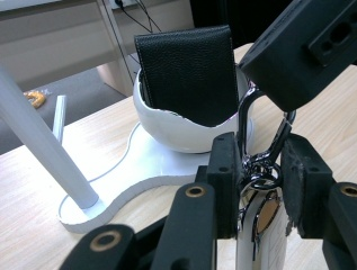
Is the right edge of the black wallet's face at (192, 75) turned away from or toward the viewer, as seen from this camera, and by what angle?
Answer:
away by 5°
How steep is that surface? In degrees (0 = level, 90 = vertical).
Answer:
73°
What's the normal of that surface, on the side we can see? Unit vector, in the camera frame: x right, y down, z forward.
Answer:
[0.05, 0.33, -0.94]
